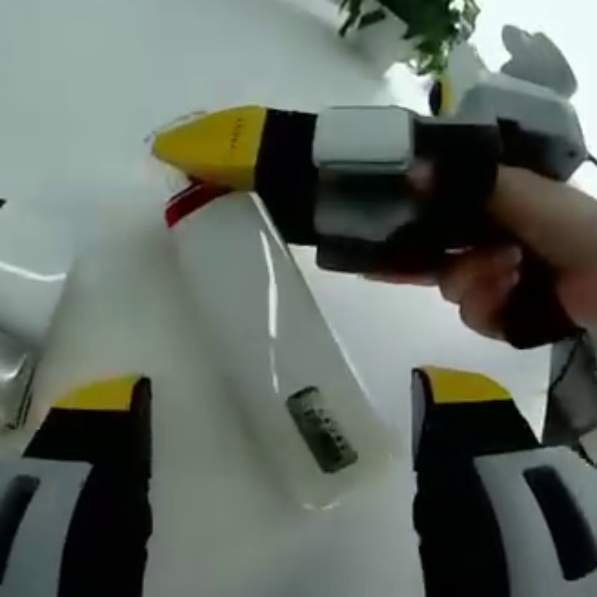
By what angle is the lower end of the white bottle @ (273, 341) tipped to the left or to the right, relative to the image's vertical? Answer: to the right by 26 deg
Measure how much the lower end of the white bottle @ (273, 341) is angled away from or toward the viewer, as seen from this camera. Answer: toward the viewer by 11 deg
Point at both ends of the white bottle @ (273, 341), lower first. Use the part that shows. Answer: (354, 493) and (200, 181)
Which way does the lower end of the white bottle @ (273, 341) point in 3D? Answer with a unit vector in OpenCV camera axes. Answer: x=0.45, y=0.87, z=-0.22
